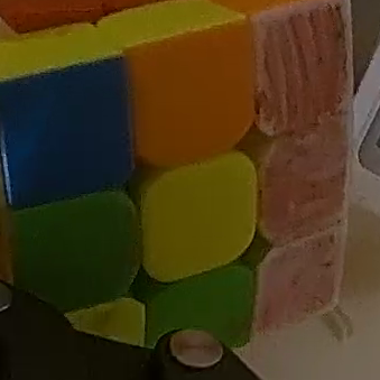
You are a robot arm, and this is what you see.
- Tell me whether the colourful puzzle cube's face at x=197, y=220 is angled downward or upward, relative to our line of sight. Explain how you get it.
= Normal (right, down, forward): (0.41, 0.42, -0.81)
Result: Downward.
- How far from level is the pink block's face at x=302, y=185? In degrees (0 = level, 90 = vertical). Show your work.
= Normal (right, down, forward): (0.40, 0.43, -0.81)
Up: (0.40, 0.43, -0.81)
Result: 0°.
